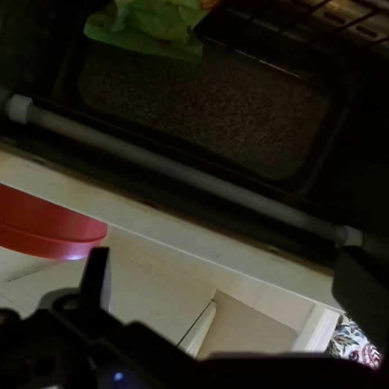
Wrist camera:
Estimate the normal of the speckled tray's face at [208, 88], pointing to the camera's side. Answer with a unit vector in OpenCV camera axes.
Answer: (0.10, 0.20, -0.98)
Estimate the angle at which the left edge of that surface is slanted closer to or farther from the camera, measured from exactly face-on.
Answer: 8° closer
